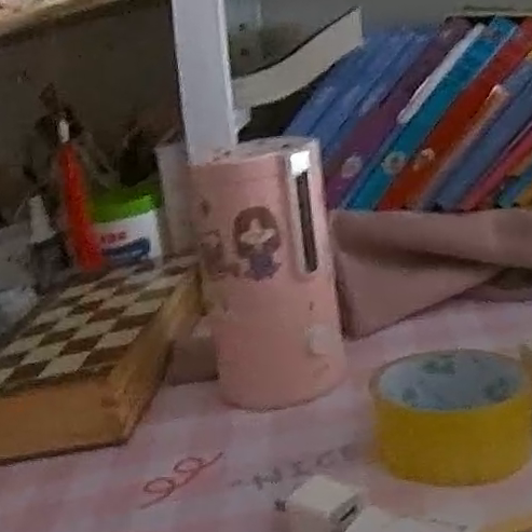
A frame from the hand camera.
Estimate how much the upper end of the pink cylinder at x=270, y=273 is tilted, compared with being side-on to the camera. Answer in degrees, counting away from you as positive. -17
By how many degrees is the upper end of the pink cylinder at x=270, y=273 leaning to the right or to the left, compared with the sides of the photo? Left by 8°
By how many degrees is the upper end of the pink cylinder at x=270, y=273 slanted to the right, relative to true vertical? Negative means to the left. 0
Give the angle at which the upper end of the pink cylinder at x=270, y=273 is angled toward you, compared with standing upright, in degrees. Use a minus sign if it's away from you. 0
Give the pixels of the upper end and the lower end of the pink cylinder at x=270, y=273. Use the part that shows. x=254, y=141 and x=290, y=404
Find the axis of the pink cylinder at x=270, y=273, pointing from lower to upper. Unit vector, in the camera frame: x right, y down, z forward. [-0.15, -0.95, -0.28]
